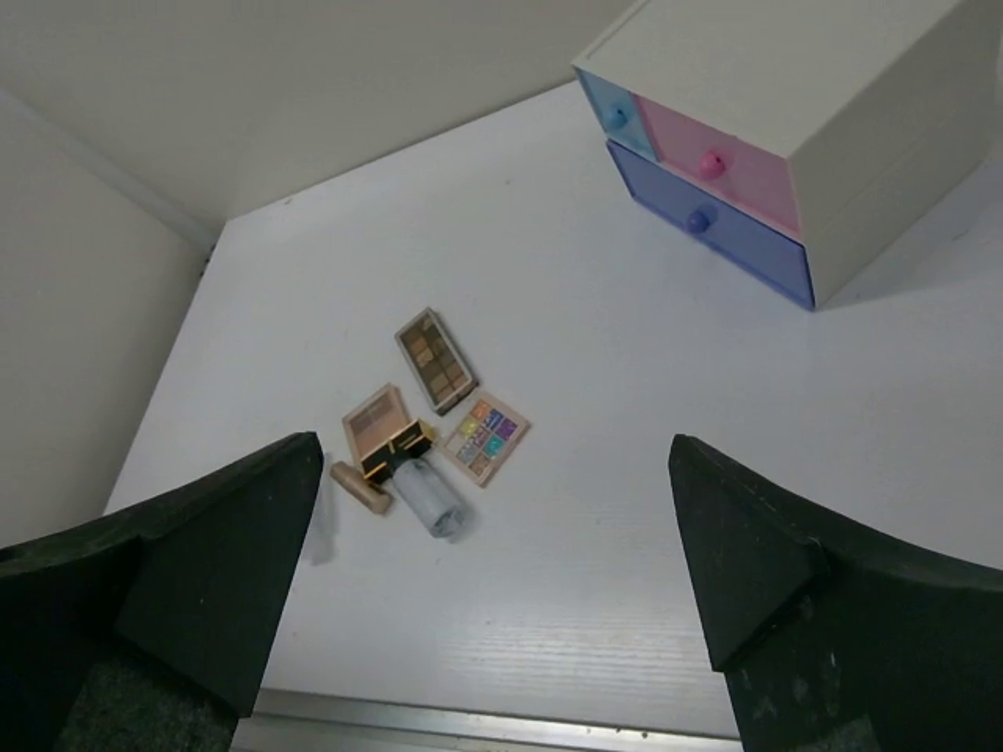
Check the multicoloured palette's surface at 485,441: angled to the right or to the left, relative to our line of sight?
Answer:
Left.
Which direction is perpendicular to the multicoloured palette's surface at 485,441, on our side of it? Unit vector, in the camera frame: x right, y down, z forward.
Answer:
x=-0.48, y=-0.47, z=-0.74
